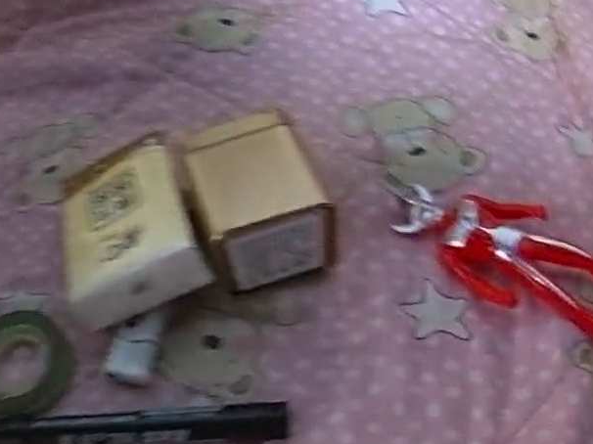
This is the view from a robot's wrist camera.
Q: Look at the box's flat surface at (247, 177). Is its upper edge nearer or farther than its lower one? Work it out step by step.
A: Normal (right, down, forward): x=-0.07, y=-0.57, z=-0.82
Result: Farther
